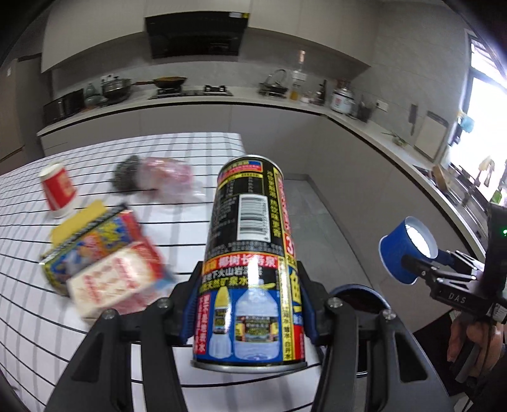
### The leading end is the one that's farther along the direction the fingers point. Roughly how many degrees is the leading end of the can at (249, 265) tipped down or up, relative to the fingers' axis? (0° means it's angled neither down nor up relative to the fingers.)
up by 36 degrees

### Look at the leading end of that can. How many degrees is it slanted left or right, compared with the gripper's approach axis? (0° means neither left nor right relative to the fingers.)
left by 2 degrees

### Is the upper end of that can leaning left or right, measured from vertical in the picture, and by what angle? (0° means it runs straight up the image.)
left by 2 degrees

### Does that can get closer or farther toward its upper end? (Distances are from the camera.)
farther

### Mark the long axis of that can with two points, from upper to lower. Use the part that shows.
(244, 155) and (253, 373)

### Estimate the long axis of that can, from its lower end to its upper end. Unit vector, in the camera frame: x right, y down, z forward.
x=-0.05, y=-0.74, z=0.67

